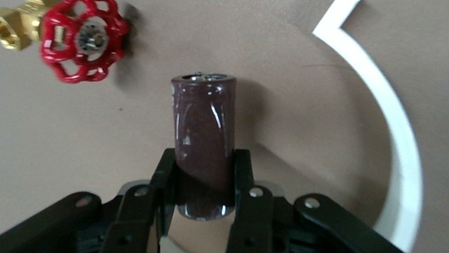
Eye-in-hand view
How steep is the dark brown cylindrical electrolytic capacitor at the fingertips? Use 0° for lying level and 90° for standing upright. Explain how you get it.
Ends: lower <204, 220>; upper <203, 73>
Axis, upper to lower (right, down, forward): [0.00, 0.96, 0.27]
Up: [-0.33, 0.26, -0.91]
Result: 0°
